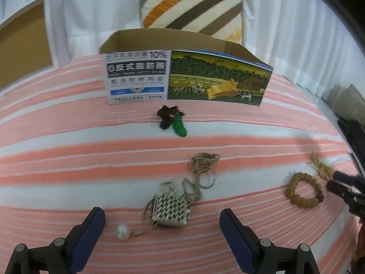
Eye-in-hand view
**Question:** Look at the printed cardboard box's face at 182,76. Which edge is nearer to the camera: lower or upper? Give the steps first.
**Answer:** Normal (right, down, forward): x=0.23, y=0.70, z=-0.67
Result: upper

